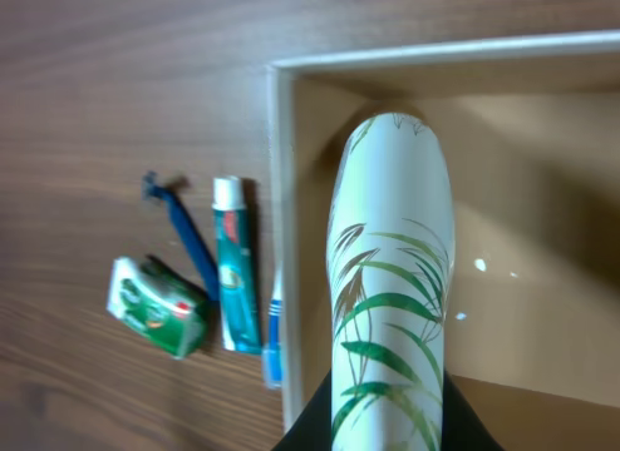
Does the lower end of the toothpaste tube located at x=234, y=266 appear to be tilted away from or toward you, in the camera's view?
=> Away
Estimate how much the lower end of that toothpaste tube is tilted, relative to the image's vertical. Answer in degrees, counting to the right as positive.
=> 5
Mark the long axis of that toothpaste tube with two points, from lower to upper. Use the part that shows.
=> x=242, y=357 and x=227, y=177
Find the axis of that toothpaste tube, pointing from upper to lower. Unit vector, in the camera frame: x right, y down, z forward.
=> x=0.03, y=0.96, z=0.27
